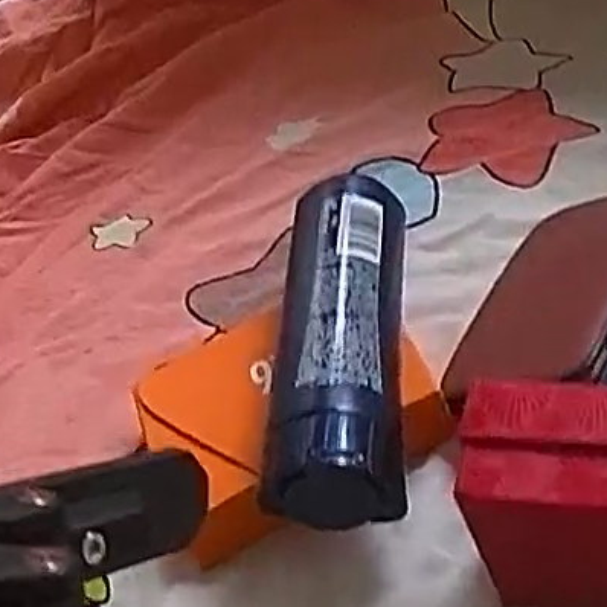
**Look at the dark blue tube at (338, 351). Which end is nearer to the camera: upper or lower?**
The lower end.

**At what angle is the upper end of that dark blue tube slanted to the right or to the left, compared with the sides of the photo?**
To the right by 4°.

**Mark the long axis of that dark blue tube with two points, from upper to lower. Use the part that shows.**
(354, 174) and (331, 530)

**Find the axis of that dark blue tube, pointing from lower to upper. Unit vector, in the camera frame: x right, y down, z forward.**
(0.07, -0.70, 0.71)

